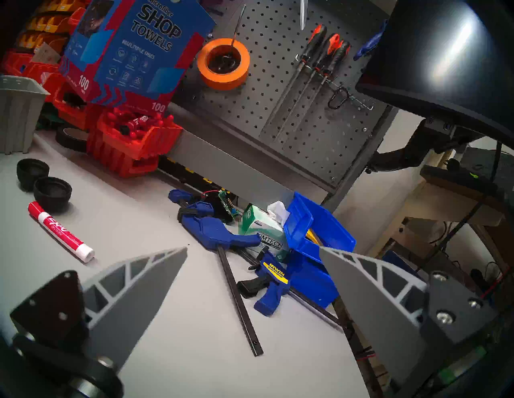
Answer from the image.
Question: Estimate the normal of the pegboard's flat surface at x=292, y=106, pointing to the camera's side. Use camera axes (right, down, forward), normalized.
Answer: (-0.01, 0.28, -0.96)

